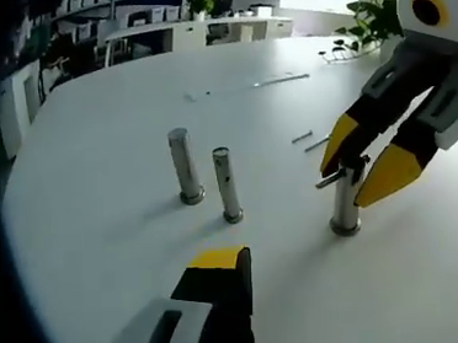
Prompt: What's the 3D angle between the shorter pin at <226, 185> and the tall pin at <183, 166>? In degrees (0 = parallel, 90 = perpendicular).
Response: 0 degrees

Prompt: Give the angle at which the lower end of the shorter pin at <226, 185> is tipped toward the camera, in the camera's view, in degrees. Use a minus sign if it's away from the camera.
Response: -38

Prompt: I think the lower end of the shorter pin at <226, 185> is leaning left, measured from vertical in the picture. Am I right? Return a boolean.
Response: false

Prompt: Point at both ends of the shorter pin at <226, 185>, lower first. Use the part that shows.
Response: <236, 222> and <219, 147>

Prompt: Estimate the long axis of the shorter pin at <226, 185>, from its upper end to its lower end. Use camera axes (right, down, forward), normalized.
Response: (0.15, 0.81, 0.57)

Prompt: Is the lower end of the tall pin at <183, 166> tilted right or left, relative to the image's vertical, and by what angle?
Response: 15 degrees right

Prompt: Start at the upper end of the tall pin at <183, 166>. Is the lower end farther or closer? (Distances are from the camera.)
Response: farther

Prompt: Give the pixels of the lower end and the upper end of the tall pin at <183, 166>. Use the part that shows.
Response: <195, 204> and <175, 128>

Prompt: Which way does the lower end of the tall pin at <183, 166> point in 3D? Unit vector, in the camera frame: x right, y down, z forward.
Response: (0.15, 0.81, 0.56)

